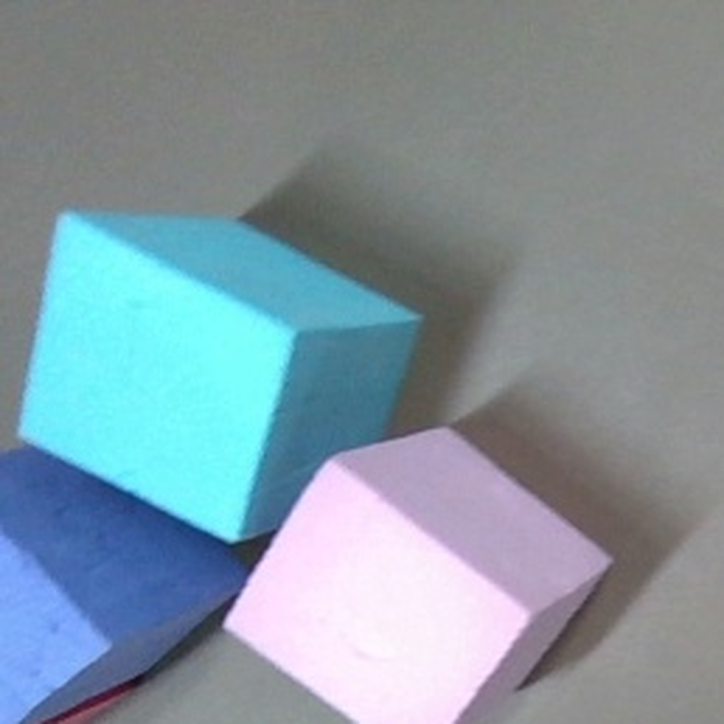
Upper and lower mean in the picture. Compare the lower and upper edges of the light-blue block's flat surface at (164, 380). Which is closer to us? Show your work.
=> Normal (right, down, forward): (-0.50, 0.11, -0.86)
Result: Upper.
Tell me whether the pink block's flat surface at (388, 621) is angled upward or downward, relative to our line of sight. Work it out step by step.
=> Normal (right, down, forward): (-0.51, 0.11, -0.85)
Result: Down.
